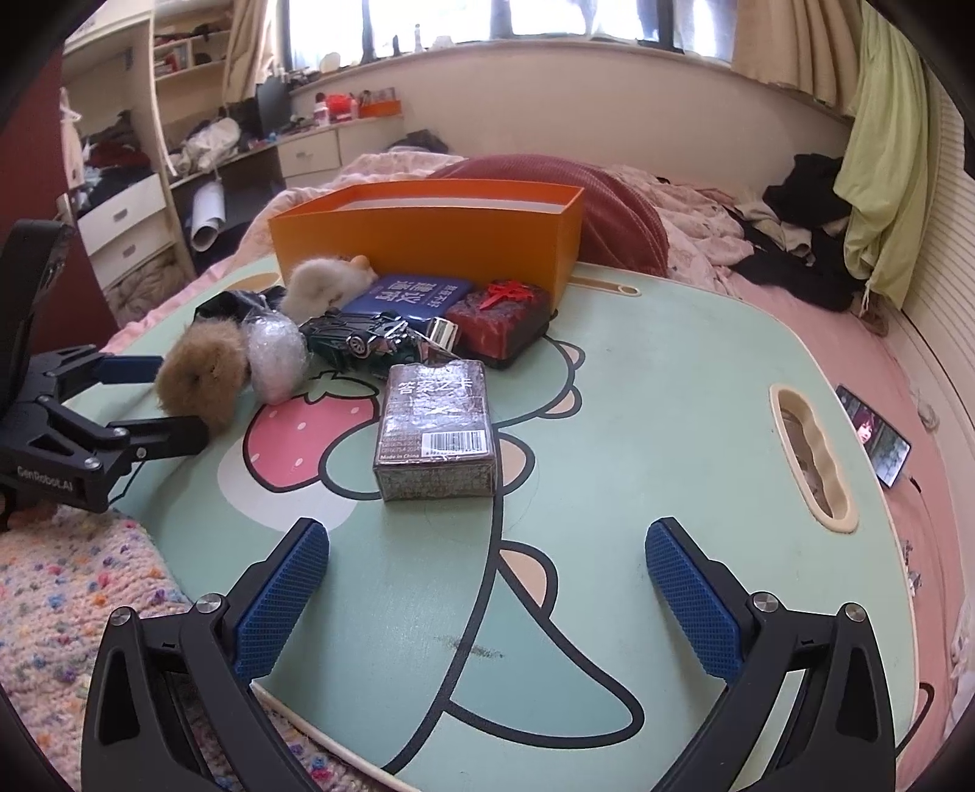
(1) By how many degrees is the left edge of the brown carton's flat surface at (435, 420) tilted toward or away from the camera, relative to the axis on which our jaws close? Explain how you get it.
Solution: Normal (right, down, forward): [-0.02, -0.77, -0.64]
Line between the fingertips: [1.00, 0.00, 0.00]
Result: away by 1 degree
